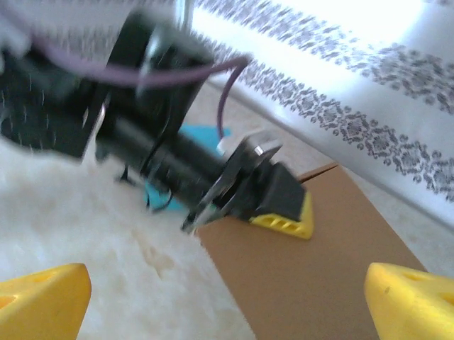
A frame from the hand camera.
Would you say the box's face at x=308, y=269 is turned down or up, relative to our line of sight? up
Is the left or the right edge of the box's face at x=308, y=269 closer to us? the left edge
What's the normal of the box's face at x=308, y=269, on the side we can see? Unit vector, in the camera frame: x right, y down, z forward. (0.33, -0.58, -0.75)
